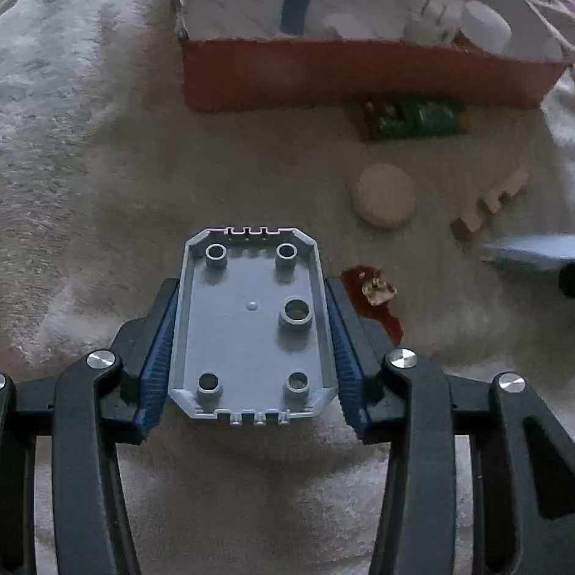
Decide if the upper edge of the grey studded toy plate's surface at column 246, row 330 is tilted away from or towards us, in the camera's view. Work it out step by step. Normal (right, down, forward): (0.08, -0.52, -0.85)
Result: Away from us
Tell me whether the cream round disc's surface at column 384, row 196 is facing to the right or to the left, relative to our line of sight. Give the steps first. Normal (right, down, forward): (0.20, -0.21, -0.96)
Result: To the right
